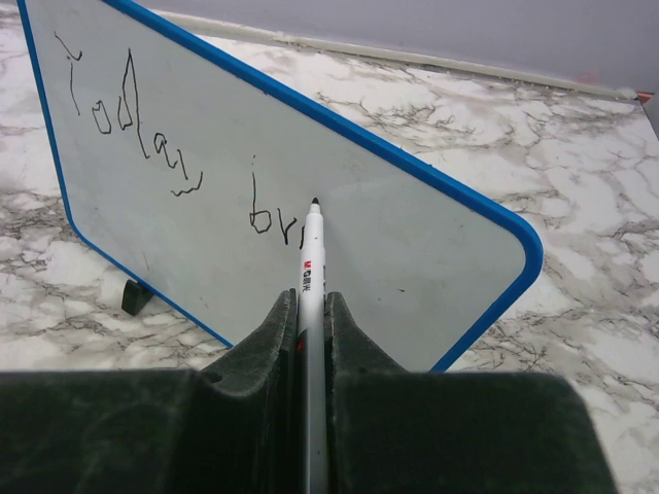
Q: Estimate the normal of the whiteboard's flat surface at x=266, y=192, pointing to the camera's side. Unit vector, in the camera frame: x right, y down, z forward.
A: x=-0.48, y=0.52, z=-0.71
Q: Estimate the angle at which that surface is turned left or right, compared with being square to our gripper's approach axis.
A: Left by 29°.
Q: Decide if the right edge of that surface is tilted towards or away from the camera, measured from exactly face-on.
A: Towards.
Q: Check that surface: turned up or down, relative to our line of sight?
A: Down.
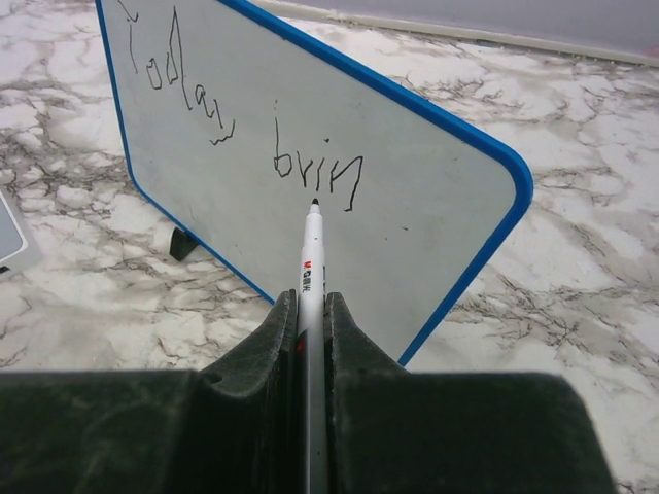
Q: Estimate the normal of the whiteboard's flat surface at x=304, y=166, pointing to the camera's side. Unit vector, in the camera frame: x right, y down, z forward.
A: x=-0.60, y=0.50, z=-0.62
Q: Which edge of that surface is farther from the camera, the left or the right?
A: Left.
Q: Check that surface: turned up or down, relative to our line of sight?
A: Down.
